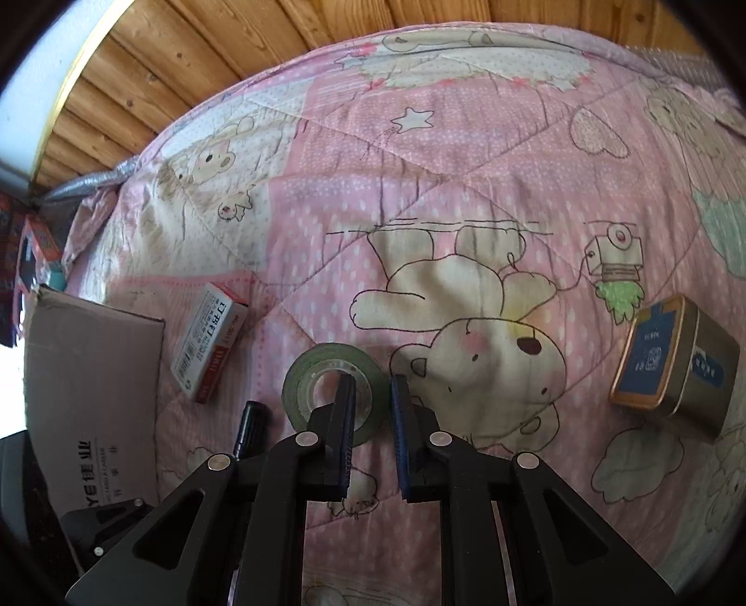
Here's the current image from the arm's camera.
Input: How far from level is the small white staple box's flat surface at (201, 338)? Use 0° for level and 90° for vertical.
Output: 2 deg.
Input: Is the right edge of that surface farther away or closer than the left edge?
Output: Closer.
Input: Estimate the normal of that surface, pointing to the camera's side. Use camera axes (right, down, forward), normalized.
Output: x=-0.30, y=-0.26, z=-0.92
